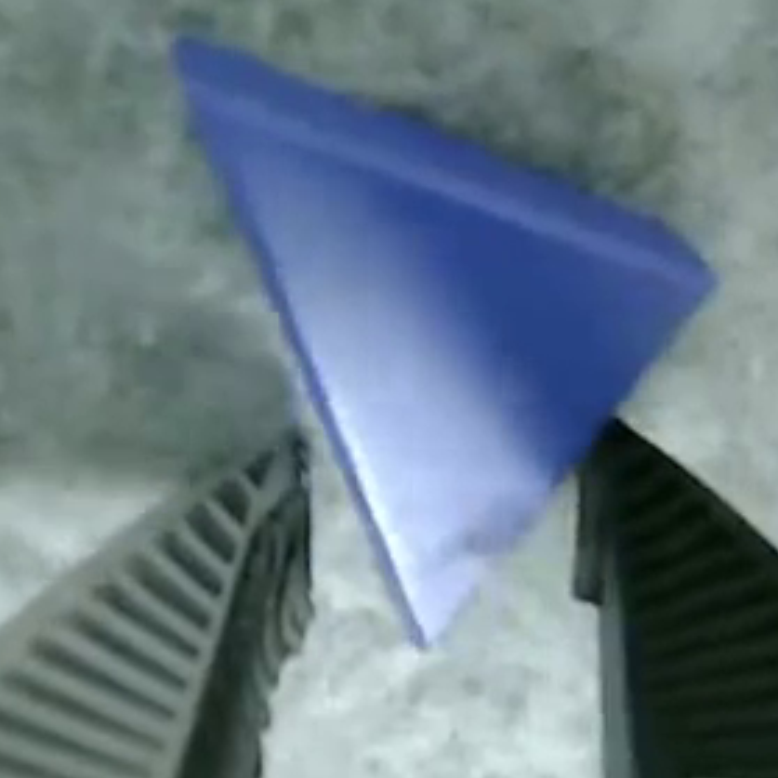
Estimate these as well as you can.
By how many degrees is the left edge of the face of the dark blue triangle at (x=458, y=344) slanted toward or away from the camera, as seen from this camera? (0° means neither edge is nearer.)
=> 7 degrees toward
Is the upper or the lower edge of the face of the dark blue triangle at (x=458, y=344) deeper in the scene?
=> lower
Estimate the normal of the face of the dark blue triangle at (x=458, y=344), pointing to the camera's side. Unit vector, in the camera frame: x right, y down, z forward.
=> [0.05, 0.62, -0.78]
